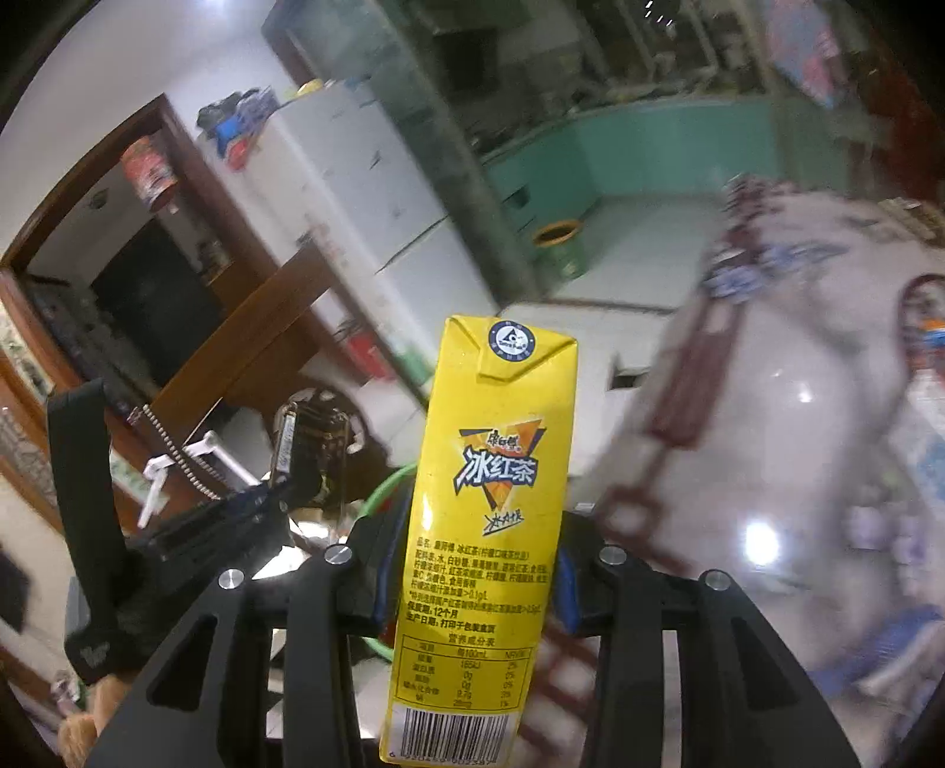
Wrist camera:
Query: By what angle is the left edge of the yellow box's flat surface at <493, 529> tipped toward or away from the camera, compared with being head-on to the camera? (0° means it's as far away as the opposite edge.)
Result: 6° toward
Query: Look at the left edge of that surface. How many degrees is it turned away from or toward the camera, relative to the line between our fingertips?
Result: 3° toward
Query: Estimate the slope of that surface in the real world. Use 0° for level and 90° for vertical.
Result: 42°
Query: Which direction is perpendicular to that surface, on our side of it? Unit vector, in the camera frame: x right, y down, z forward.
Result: (0.05, -0.28, -0.96)
